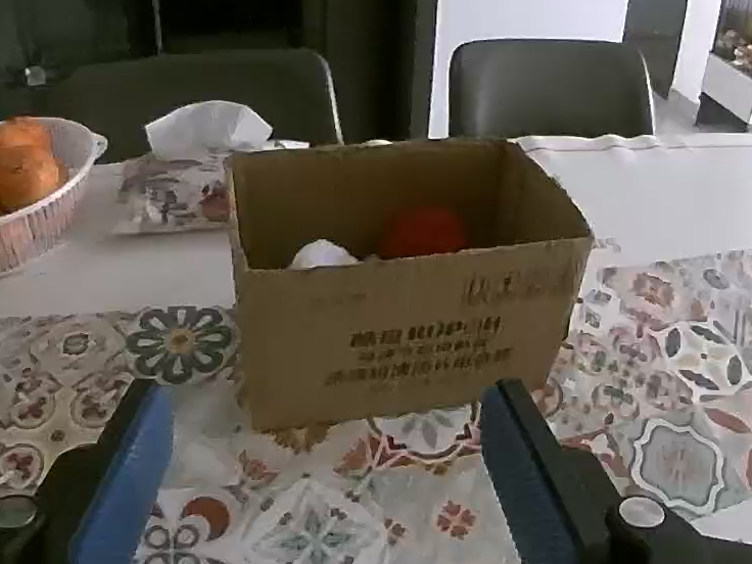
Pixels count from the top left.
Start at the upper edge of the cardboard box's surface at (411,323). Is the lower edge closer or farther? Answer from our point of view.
Farther
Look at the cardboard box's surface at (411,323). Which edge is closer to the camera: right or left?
Left
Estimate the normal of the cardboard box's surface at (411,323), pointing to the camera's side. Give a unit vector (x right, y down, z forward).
(0.21, 0.63, -0.75)
